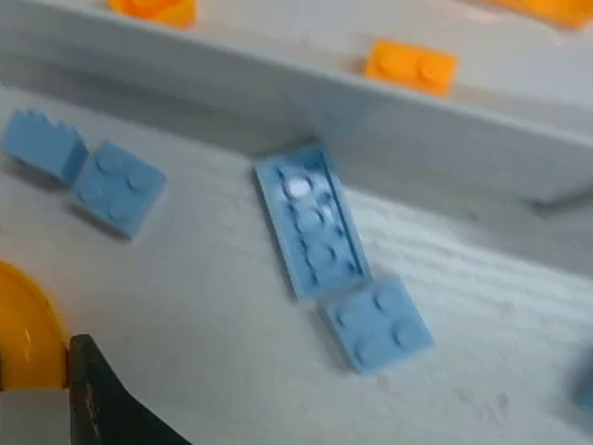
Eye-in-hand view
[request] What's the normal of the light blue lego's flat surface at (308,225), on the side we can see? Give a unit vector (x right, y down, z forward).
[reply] x=0.13, y=-0.11, z=-0.99
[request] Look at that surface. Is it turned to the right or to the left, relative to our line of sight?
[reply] Right.
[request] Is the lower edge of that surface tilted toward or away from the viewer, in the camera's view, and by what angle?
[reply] 6 degrees toward.
